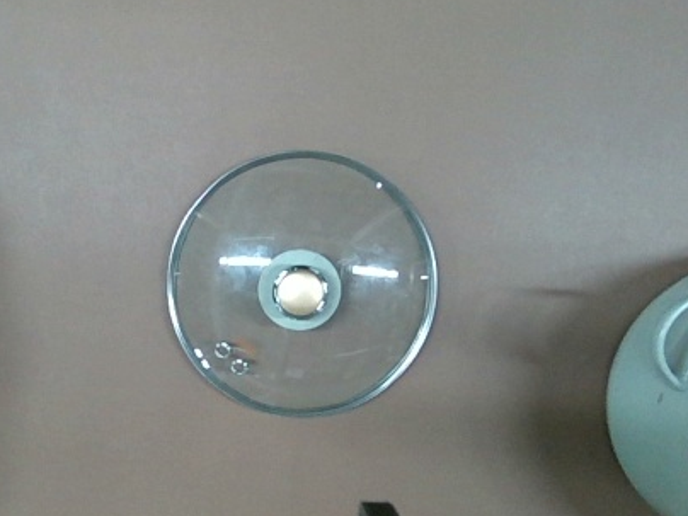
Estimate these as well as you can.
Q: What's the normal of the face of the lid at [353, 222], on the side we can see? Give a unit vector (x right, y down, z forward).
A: [0.10, 0.02, -0.99]
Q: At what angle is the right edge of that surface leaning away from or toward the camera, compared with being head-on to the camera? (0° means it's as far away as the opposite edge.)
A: 7° away.
